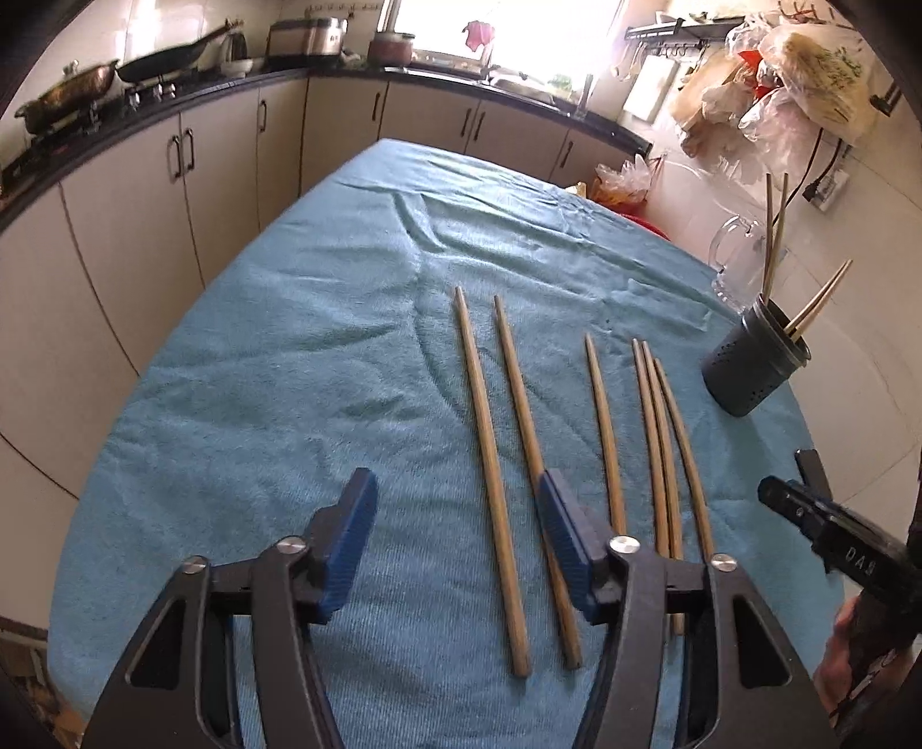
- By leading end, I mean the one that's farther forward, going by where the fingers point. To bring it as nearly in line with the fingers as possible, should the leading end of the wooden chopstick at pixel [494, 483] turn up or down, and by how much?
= turn it down by 38°
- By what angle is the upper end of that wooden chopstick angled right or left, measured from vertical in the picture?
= left by 9°
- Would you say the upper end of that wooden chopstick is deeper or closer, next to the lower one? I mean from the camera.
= deeper
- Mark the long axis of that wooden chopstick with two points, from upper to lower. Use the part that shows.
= [459, 286] and [524, 677]
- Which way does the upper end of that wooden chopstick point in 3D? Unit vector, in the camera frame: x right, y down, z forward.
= x=-0.12, y=-0.78, z=0.61
